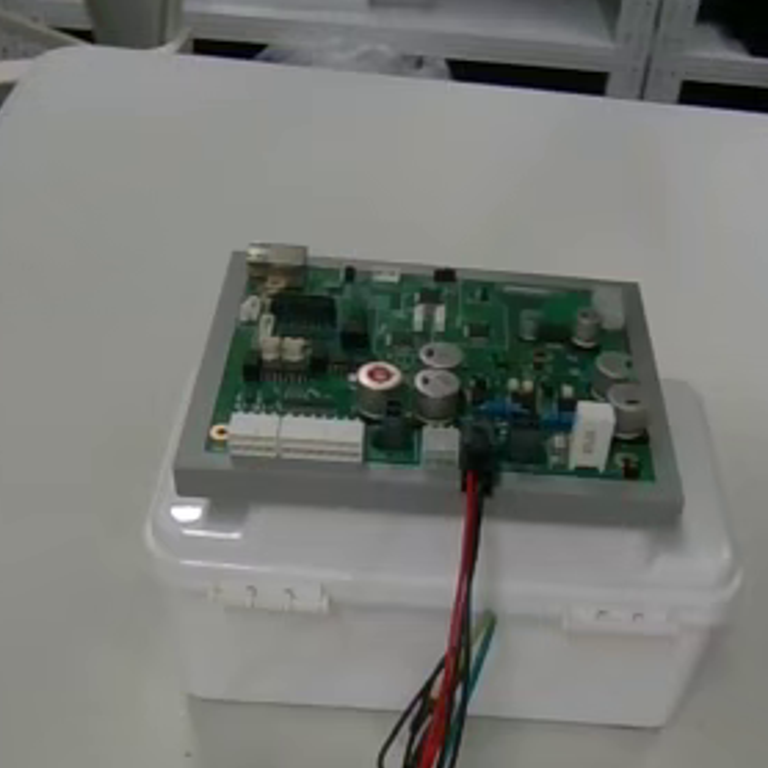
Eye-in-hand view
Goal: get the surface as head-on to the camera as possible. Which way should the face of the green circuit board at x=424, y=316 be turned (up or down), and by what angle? Turn it 58° down
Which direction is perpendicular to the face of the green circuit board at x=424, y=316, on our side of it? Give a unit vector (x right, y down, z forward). x=0.03, y=-0.81, z=-0.58
